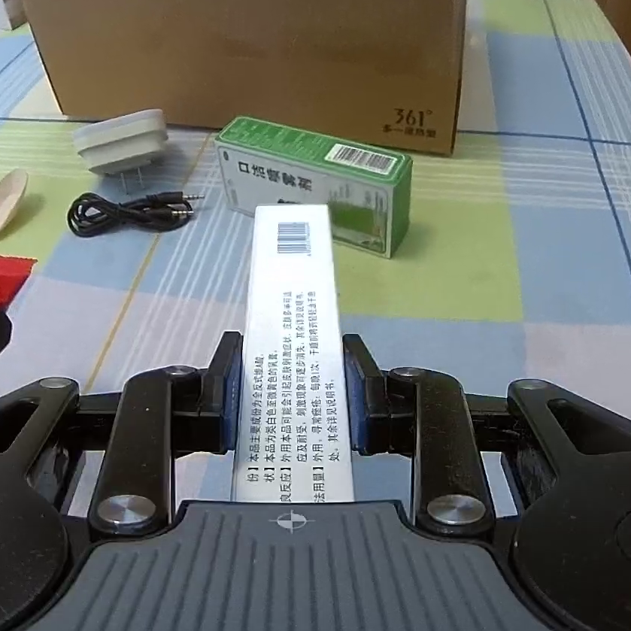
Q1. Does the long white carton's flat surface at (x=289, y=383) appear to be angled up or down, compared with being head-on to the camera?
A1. Up.

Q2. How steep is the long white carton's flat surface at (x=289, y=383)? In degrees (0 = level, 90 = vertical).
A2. 8°.

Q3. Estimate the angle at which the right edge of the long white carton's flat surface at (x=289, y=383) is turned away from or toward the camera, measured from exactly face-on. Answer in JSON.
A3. {"direction": "toward", "degrees": 2}

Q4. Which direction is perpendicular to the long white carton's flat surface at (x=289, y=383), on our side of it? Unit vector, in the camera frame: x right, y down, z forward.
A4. x=0.00, y=-0.68, z=-0.73

